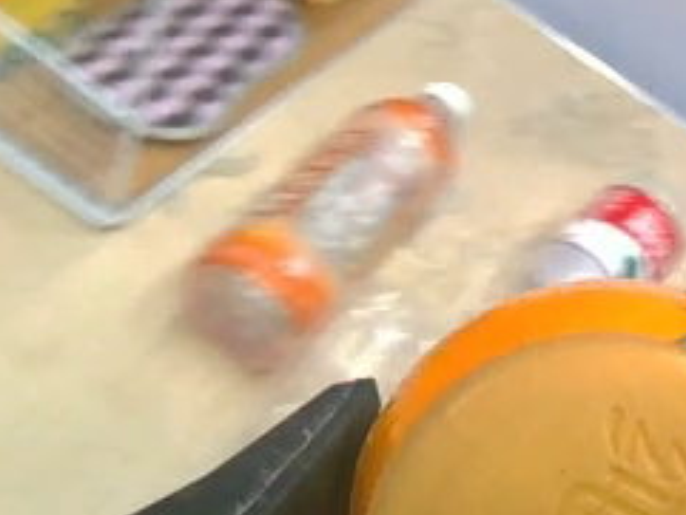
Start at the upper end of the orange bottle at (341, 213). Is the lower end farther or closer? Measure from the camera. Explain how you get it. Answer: Ends: lower (214, 343); upper (462, 89)
Axis, upper to lower (right, down, forward): x=-0.52, y=0.58, z=-0.63
Result: Closer.
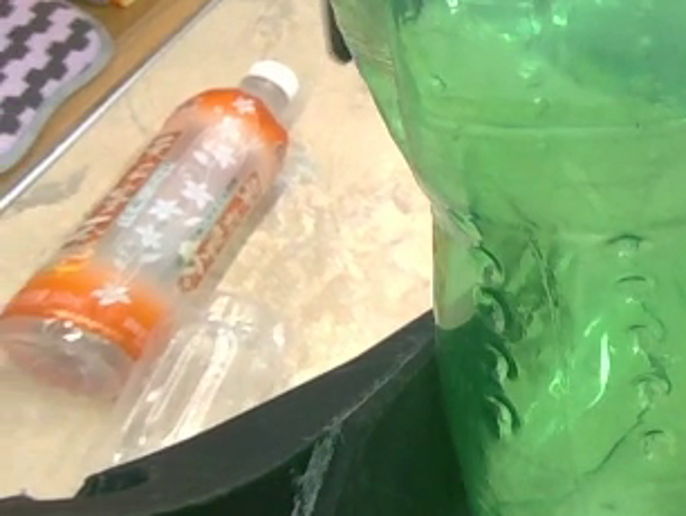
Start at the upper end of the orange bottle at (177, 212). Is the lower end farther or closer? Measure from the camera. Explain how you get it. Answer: Ends: lower (49, 378); upper (288, 67)
Axis, upper to lower (right, down, forward): x=-0.36, y=0.73, z=-0.58
Result: Closer.
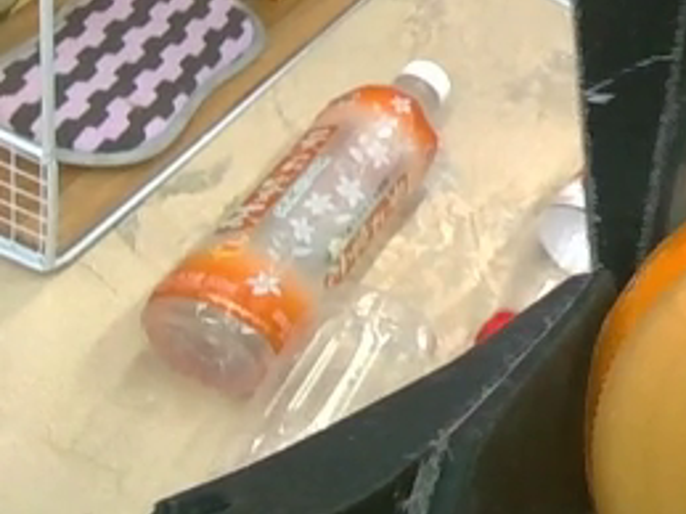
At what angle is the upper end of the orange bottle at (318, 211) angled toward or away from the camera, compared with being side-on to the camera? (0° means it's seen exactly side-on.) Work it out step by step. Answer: Ends: upper (441, 69); lower (180, 370)
Axis, lower to upper (right, down, forward): x=0.47, y=-0.66, z=0.58
Result: 38° away.
